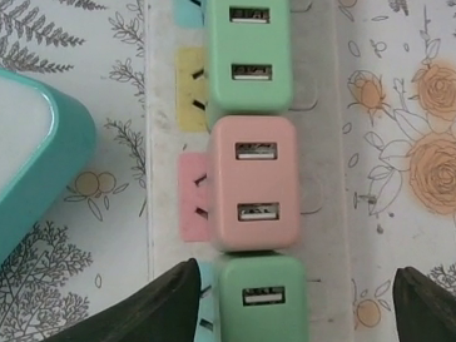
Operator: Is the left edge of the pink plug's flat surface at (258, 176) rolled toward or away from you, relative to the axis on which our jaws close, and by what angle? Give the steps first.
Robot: Normal (right, down, forward): (0.04, -0.14, -0.99)
Line between the fingertips: (0.99, 0.00, -0.15)
Result: 11° toward.
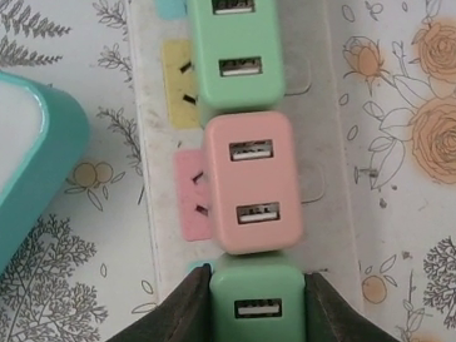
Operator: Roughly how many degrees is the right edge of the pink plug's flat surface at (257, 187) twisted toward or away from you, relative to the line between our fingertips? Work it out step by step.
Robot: Normal (right, down, forward): (0.03, -0.08, -1.00)
Line between the fingertips: (1.00, 0.00, -0.08)
Result: 6° away.
